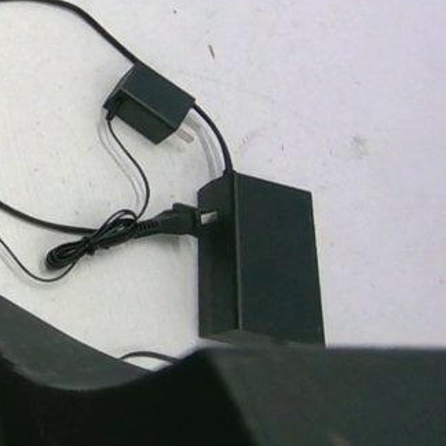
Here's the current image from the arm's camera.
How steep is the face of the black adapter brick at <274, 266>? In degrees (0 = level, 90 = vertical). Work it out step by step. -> Normal (right, down, forward): x=0.58, y=-0.31, z=-0.75
Up: x=0.60, y=-0.31, z=-0.74
Result: 1°.
